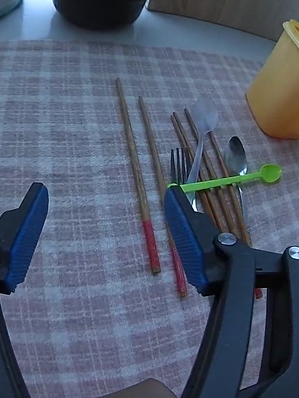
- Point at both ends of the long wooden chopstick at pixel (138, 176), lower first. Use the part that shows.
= (156, 273) and (117, 78)
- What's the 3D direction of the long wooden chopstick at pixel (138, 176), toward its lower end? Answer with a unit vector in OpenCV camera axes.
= x=0.20, y=0.94, z=-0.28
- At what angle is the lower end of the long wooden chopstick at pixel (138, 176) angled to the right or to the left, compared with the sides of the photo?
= Right by 11 degrees.
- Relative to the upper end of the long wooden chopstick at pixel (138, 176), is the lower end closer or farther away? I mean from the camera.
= Closer.
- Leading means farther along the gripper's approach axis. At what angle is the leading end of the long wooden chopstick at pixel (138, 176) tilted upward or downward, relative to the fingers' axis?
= Up by 40 degrees.
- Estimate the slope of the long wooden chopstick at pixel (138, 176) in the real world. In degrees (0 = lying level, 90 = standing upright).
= 0 degrees.
